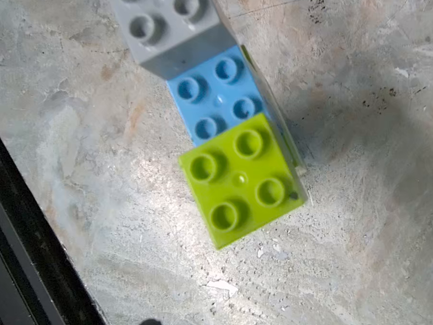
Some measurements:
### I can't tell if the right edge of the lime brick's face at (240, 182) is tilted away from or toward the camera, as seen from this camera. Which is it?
Toward the camera.

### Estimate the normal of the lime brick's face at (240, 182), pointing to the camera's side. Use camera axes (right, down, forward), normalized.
[-0.25, -0.09, -0.96]

